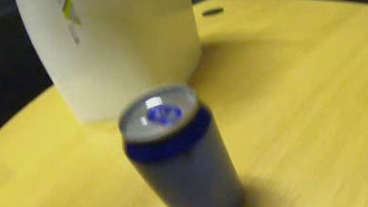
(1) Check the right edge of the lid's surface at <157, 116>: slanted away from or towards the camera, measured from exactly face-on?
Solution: towards the camera
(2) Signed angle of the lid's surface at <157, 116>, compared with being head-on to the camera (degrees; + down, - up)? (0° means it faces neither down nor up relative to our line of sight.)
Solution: -53
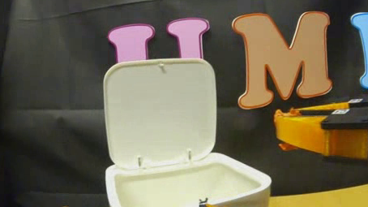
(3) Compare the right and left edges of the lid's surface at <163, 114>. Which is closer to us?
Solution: the left edge
